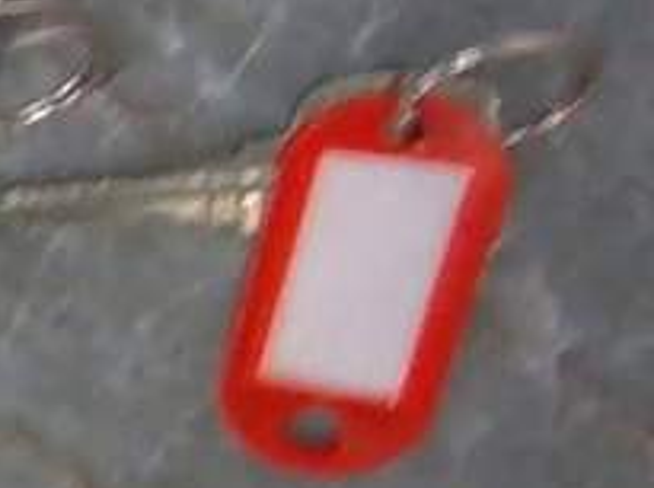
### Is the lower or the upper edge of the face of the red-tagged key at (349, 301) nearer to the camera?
The upper edge

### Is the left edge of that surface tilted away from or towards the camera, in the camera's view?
Towards the camera

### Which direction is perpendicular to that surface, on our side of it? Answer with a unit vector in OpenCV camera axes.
[0.13, 0.31, -0.94]

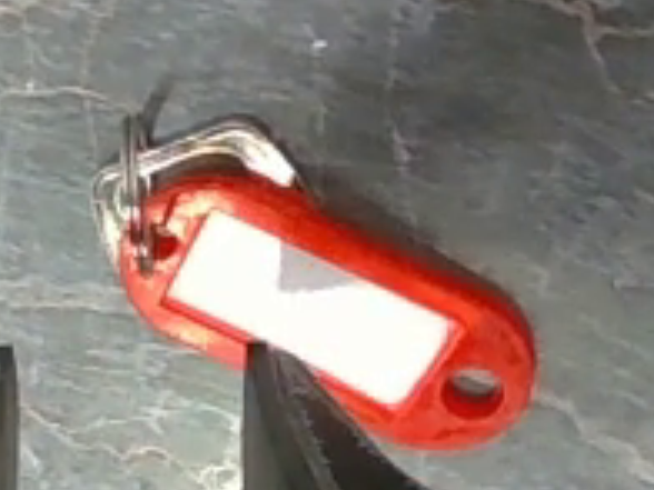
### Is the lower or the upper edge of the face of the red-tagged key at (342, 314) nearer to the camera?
The upper edge

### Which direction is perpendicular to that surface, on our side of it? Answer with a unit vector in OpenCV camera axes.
[-0.15, 0.49, -0.86]

